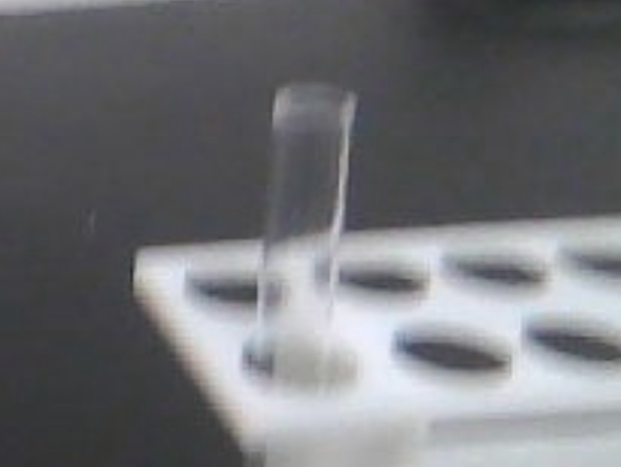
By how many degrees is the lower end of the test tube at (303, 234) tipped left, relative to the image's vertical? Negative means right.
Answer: 5
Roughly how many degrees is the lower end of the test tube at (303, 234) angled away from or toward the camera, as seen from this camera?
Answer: Away by 24 degrees
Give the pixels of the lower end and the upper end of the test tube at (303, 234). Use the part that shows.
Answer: (290, 385) and (316, 84)
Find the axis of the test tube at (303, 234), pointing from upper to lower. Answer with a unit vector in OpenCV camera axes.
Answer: [-0.09, 0.91, 0.41]
